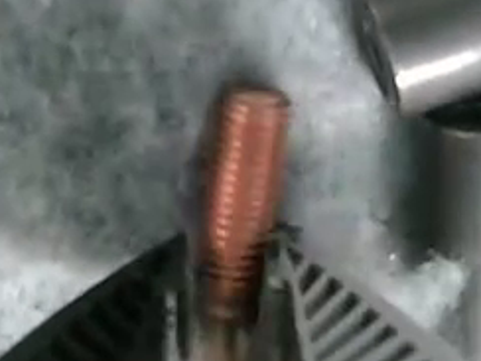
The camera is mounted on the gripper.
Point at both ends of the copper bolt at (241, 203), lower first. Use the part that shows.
(223, 321) and (260, 87)
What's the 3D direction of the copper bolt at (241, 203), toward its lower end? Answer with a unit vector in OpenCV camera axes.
x=-0.15, y=0.95, z=0.28
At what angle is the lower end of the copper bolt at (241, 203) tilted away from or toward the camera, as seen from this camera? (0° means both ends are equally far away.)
18 deg away
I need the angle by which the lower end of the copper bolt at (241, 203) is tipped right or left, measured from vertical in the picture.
9 deg left
